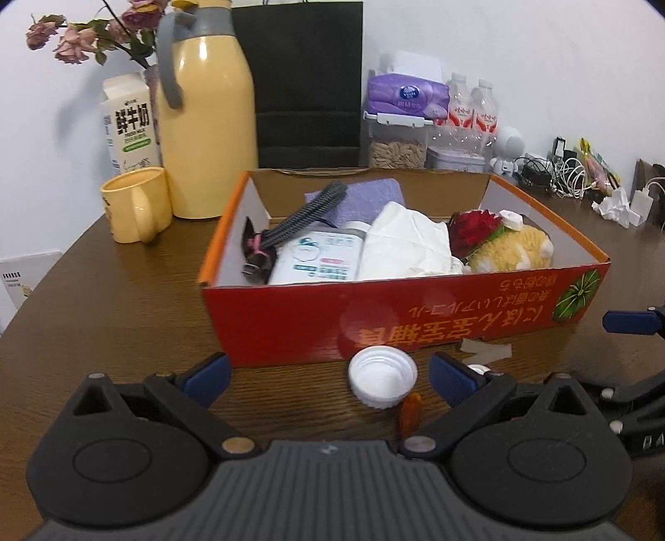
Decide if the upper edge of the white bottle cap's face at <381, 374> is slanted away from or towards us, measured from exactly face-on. away from us
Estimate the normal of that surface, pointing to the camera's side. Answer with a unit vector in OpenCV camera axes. [0.05, -0.79, -0.62]
